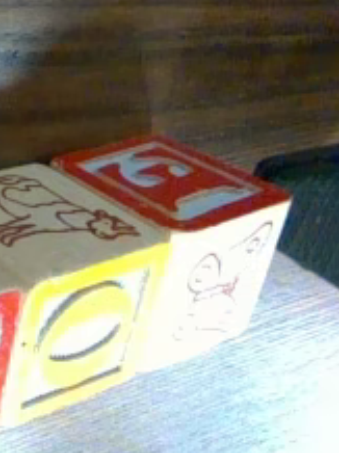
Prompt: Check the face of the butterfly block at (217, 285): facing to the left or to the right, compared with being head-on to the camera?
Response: Right.

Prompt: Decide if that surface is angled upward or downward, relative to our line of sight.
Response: Down.

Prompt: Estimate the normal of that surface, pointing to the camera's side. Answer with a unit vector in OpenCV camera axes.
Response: [0.75, 0.45, -0.48]

